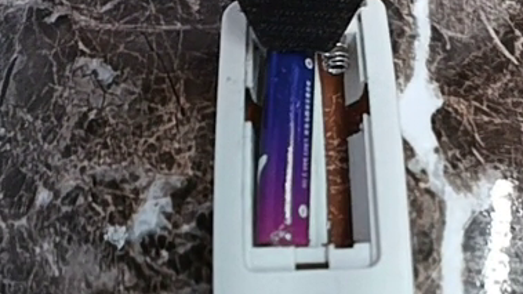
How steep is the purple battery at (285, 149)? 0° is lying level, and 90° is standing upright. 1 degree.
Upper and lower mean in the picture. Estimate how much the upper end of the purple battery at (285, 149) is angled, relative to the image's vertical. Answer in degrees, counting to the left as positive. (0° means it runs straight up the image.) -3
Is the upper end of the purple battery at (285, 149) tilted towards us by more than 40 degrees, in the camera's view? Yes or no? No.
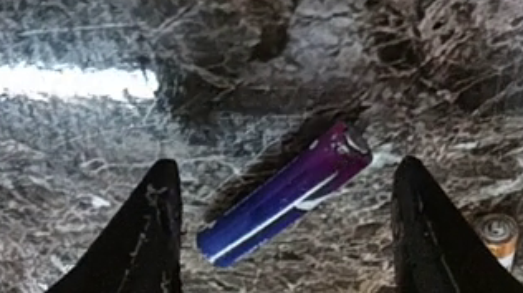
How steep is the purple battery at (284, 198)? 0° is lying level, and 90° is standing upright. 1 degree.
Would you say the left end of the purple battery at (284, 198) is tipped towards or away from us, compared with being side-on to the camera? Away from us.
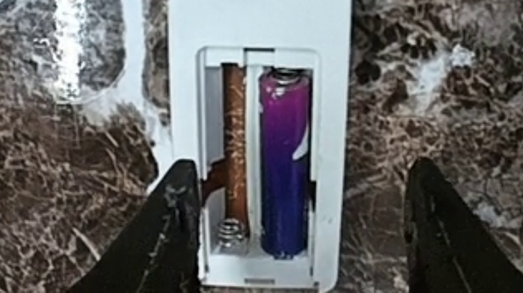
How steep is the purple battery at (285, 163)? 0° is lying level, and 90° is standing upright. 1 degree.
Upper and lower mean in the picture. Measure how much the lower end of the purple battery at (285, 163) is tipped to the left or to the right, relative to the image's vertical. 1 degree to the right.
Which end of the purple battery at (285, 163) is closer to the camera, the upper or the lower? The upper end.
